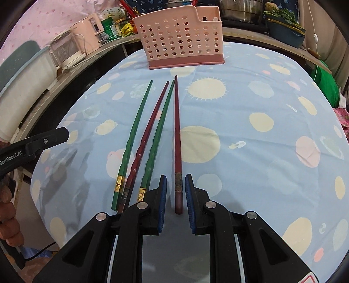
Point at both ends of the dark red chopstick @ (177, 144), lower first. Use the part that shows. (178, 214) and (176, 75)
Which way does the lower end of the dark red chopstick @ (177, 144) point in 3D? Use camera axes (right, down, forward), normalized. (0.00, 0.81, -0.58)
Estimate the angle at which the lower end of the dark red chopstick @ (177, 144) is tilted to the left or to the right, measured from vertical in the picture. 1 degree to the right
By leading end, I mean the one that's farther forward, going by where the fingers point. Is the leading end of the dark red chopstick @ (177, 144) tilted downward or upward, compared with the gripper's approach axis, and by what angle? 41 degrees upward
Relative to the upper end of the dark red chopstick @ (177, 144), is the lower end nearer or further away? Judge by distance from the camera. Nearer
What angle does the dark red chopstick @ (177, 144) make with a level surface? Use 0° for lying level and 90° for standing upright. 0 degrees
